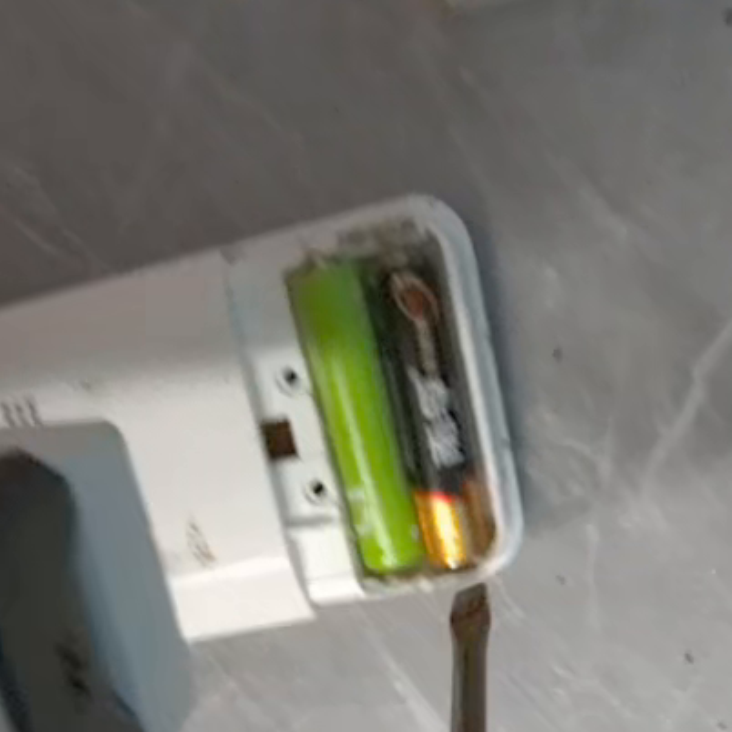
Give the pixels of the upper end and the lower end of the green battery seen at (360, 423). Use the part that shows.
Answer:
(322, 260) and (396, 576)
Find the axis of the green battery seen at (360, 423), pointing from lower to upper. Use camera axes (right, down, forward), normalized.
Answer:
(-0.24, -0.97, -0.05)
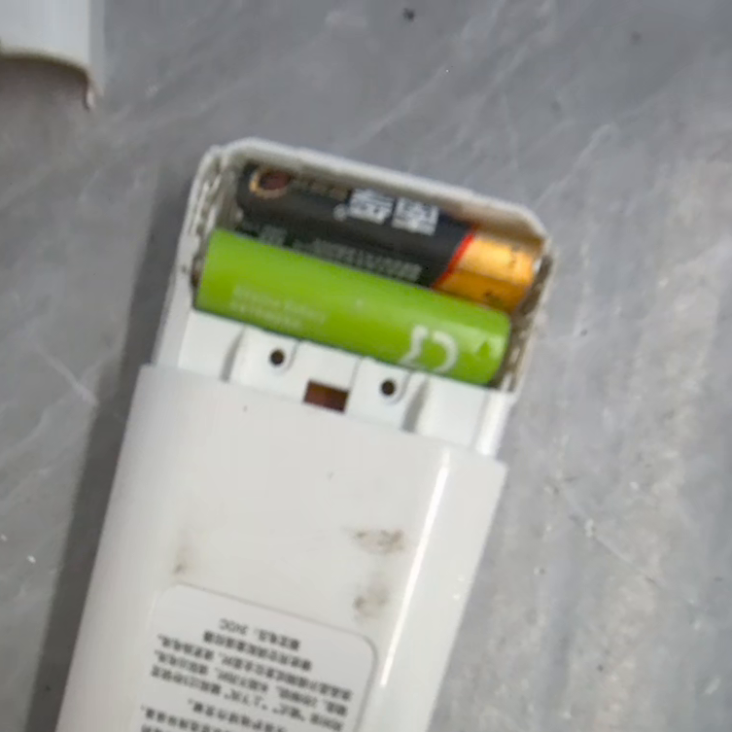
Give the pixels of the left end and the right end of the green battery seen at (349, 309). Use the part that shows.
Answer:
(202, 265) and (505, 355)
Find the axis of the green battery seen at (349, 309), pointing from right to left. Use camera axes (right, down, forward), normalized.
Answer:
(-0.95, -0.30, -0.13)
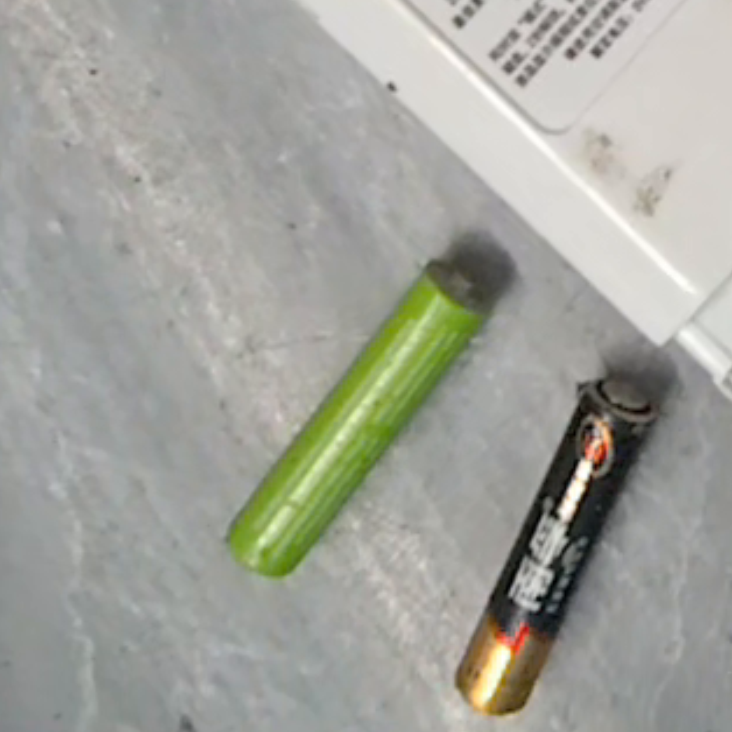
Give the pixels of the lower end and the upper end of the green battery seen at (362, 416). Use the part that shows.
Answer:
(243, 567) and (470, 278)
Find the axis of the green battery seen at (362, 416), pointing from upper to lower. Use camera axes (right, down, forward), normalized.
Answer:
(-0.55, 0.71, 0.44)
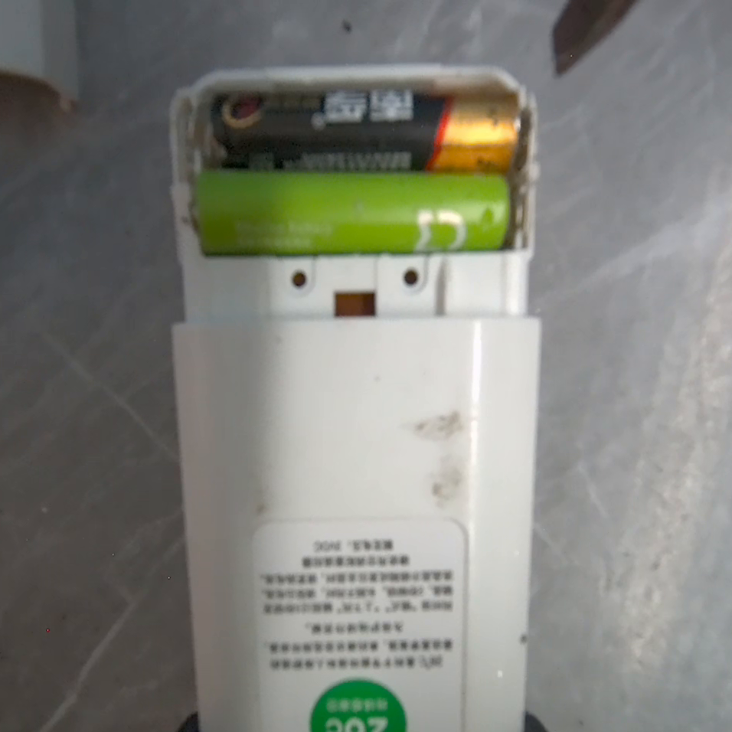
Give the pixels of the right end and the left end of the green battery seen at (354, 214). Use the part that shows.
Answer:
(510, 217) and (195, 211)
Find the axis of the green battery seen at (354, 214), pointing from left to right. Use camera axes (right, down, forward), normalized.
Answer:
(1.00, 0.01, 0.01)
